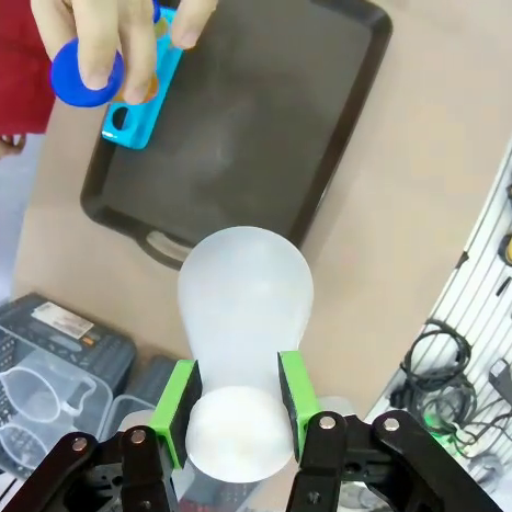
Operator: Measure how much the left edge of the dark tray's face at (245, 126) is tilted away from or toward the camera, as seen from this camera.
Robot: Away by 4°
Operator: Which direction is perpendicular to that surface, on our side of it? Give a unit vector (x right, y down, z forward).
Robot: x=-0.05, y=0.27, z=-0.96
